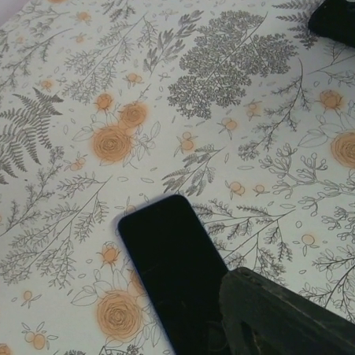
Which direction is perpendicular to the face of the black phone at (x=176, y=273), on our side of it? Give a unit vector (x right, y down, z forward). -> (0.04, -0.35, -0.94)
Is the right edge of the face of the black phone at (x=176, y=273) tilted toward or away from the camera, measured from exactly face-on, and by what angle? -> away by 2 deg
